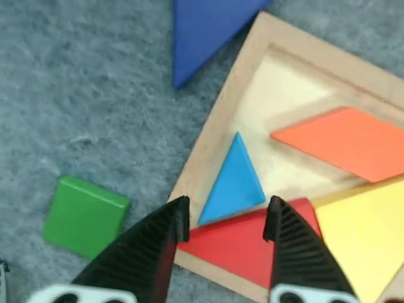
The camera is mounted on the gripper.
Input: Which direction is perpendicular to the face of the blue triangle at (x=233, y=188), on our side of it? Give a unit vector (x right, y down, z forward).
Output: (-0.12, 0.20, -0.97)
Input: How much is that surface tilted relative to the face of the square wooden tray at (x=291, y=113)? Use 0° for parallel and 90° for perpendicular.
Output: 2°
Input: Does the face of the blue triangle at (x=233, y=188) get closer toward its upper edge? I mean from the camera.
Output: Yes
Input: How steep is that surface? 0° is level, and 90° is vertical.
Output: 0°
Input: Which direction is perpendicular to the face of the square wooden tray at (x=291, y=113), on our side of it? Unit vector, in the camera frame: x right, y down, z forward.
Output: (-0.15, 0.23, -0.96)
